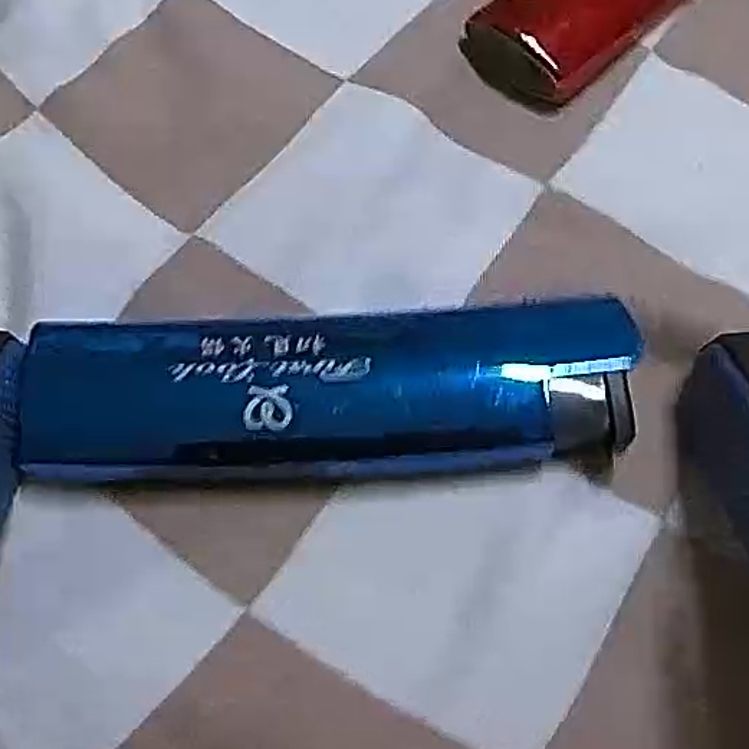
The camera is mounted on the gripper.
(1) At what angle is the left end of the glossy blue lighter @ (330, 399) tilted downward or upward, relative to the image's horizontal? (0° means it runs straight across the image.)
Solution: 3° downward.
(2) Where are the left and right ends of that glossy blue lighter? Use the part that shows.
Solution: (15, 404) and (644, 369)
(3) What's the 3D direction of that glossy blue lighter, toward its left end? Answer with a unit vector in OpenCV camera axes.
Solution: [-1.00, 0.07, -0.04]
